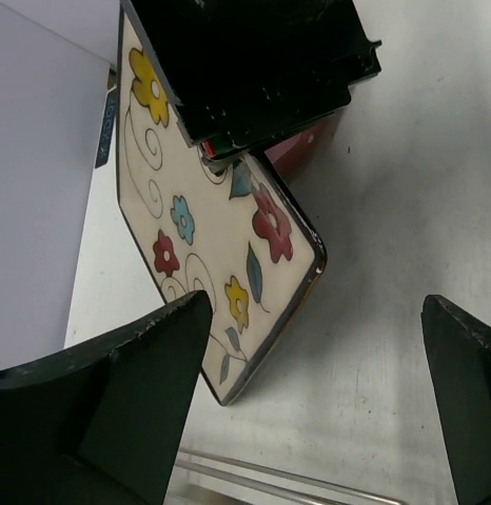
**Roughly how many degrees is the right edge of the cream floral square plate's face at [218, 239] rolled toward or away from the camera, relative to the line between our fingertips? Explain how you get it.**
Normal (right, down, forward): [-0.86, 0.23, -0.46]
Line between the fingertips: [0.98, 0.00, -0.21]
Result: toward by 48°

